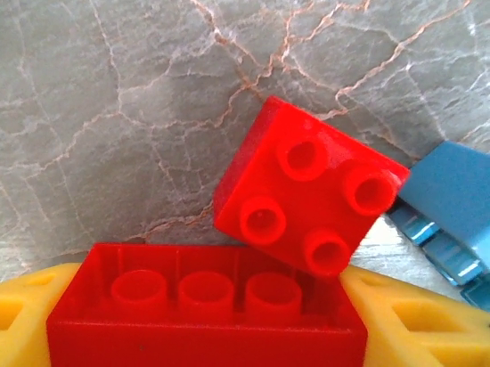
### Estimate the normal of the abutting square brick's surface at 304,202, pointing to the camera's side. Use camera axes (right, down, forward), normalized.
(0.08, 0.25, -0.97)

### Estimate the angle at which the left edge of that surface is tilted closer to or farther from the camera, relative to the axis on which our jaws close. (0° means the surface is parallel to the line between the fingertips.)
1° farther from the camera.

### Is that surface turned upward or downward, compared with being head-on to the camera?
Downward.

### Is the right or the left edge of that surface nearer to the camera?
The left edge.

